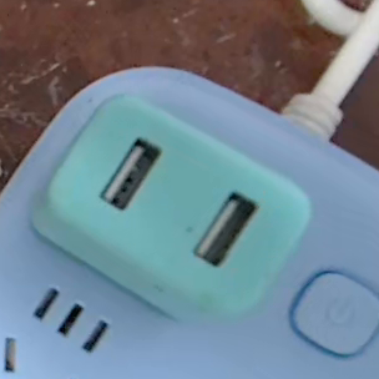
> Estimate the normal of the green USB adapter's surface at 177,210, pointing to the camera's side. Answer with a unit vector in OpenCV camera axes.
[0.21, -0.12, -0.97]
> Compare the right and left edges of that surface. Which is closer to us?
the left edge
